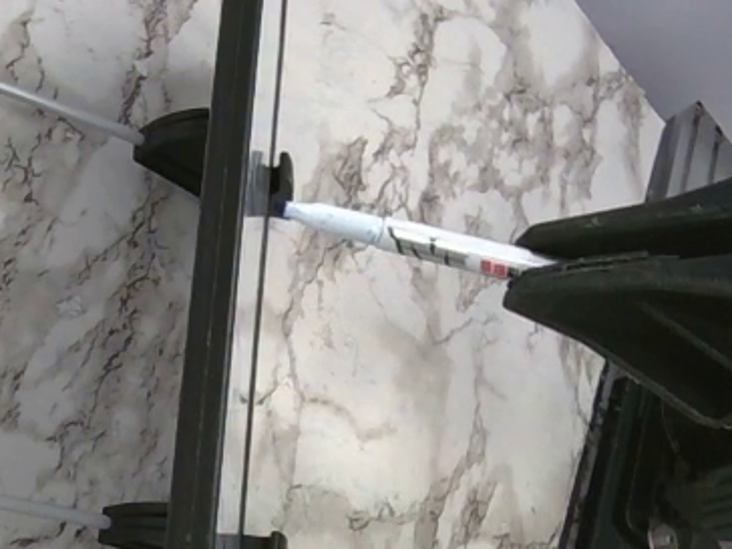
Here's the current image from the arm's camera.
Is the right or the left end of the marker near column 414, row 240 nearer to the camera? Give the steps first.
Ends: right column 551, row 272; left column 283, row 210
Axis, left to right (right, down, forward): (0.97, 0.23, 0.12)
Result: The left end
